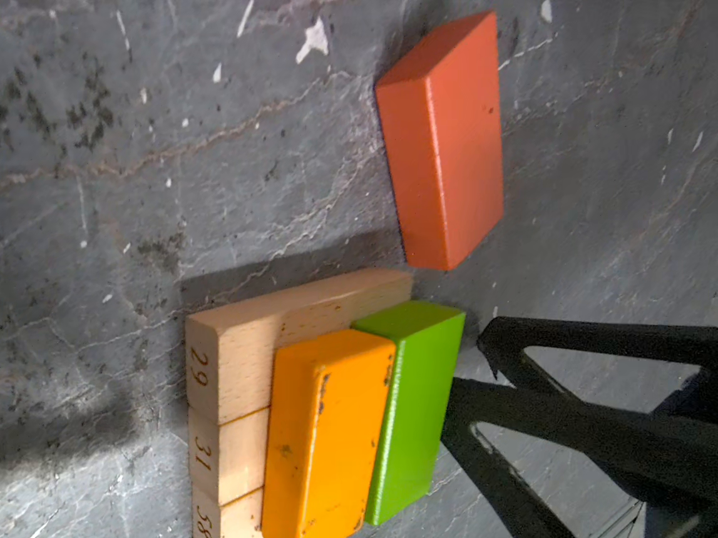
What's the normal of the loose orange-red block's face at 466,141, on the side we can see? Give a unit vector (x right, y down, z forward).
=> [0.81, 0.18, -0.56]
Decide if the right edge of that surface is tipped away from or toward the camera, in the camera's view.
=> away
